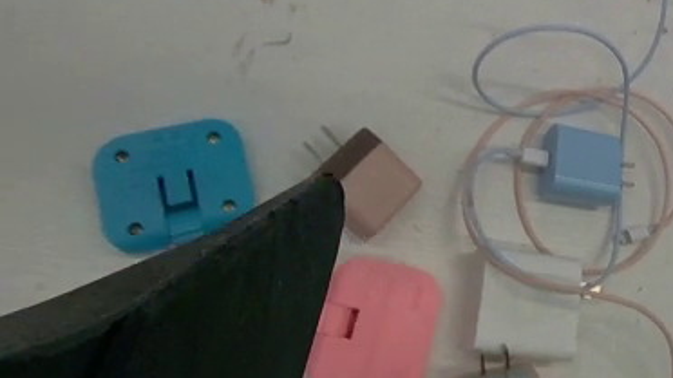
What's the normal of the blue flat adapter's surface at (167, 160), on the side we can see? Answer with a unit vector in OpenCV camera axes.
(0.09, -0.19, -0.98)
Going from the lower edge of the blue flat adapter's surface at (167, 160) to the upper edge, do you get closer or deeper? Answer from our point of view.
deeper
